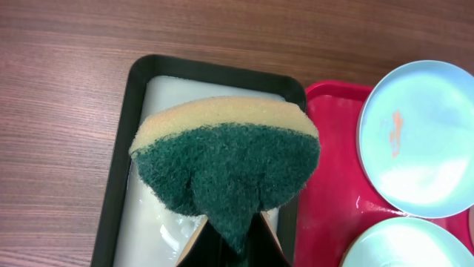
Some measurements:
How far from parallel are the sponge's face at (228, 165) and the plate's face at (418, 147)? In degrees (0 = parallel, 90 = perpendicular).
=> 21°.
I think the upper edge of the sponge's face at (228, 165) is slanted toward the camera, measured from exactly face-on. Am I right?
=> Yes.
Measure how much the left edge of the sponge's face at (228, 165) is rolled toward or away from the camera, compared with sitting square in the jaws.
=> 5° toward.
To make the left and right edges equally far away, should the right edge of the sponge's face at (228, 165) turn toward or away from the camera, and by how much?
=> Turn it 4° toward the camera.
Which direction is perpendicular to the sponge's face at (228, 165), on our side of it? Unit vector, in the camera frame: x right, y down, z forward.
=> (0.09, 0.32, -0.94)
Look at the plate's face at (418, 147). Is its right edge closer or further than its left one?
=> Further.
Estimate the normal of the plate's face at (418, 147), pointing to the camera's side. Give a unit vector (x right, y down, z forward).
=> (0.09, -0.04, -1.00)
